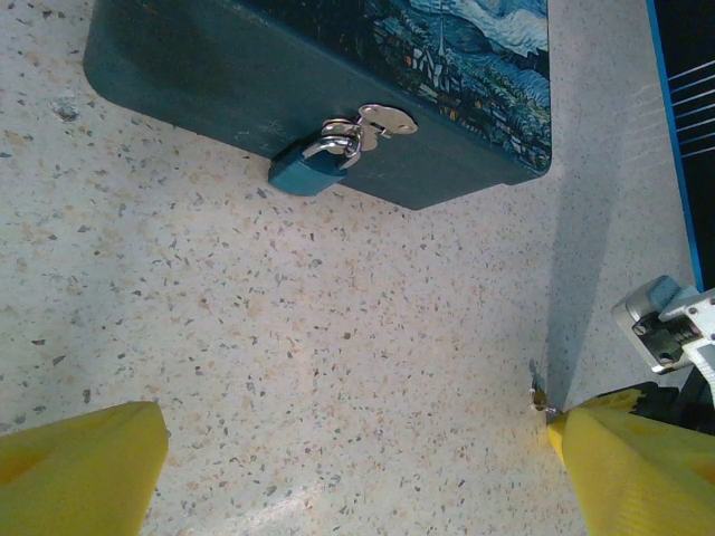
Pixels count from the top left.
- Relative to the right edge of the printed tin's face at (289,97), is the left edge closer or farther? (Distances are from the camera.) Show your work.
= Normal (right, down, forward): x=-0.09, y=0.98, z=-0.19
Result: Farther.
